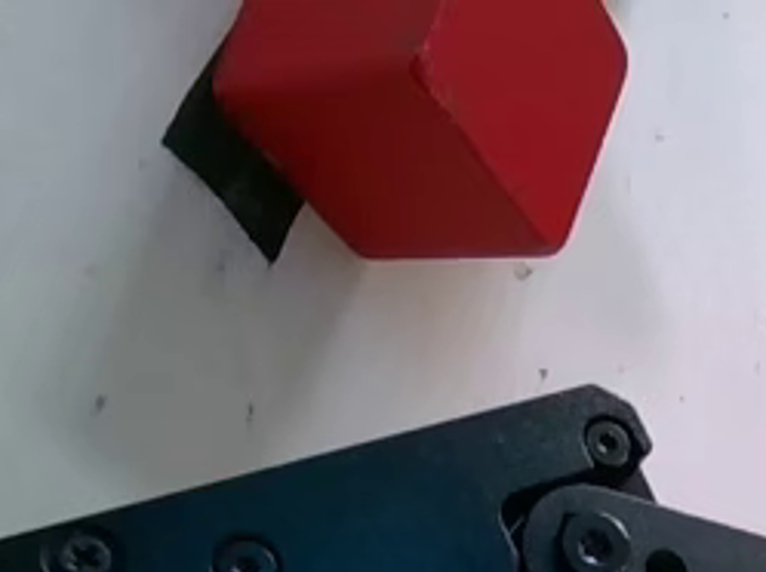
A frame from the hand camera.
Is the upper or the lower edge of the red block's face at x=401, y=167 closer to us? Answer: the upper edge
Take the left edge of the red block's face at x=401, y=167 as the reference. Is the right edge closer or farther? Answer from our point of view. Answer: closer
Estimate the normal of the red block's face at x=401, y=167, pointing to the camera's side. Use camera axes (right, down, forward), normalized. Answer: x=-0.39, y=0.80, z=-0.46
